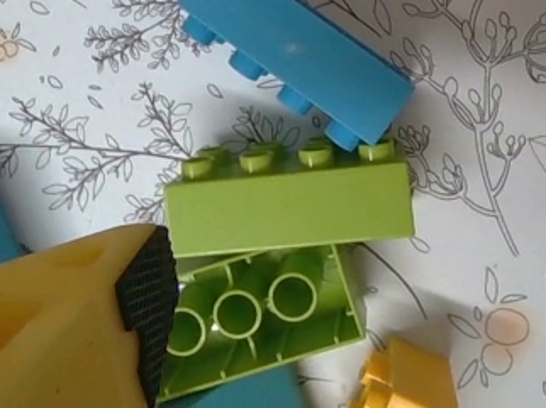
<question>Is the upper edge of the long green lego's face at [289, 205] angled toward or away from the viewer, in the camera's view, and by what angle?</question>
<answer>15 degrees toward the viewer</answer>
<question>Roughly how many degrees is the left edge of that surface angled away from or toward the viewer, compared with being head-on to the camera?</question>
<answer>7 degrees away from the viewer</answer>
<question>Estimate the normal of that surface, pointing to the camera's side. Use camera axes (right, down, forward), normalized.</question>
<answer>x=-0.15, y=0.25, z=-0.96</answer>
